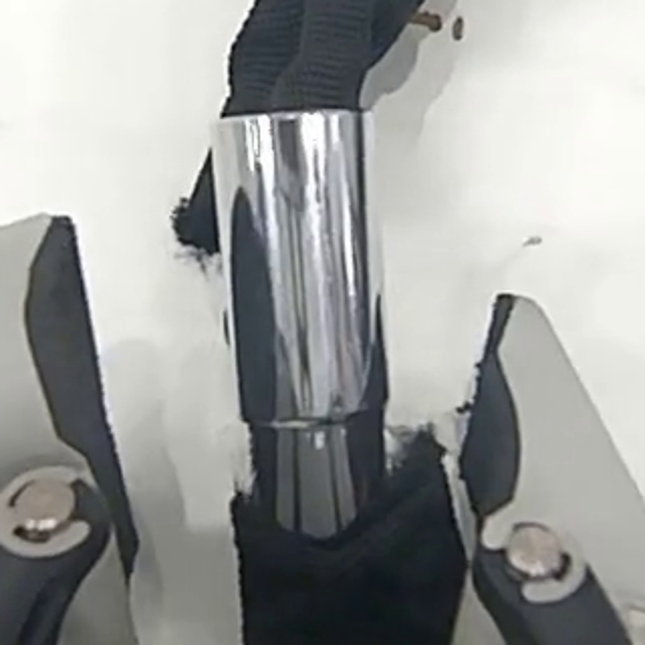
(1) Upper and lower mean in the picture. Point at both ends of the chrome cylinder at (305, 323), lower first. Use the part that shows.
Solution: (327, 535) and (282, 111)
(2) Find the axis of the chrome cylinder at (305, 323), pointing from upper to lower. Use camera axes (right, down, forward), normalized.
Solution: [0.10, 0.99, 0.03]
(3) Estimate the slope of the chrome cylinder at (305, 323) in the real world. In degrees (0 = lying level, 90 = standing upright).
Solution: 21 degrees
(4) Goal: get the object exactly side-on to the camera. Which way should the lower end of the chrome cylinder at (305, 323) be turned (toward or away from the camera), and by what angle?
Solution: turn it 2 degrees toward the camera
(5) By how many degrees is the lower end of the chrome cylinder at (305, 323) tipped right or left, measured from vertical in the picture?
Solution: 6 degrees right
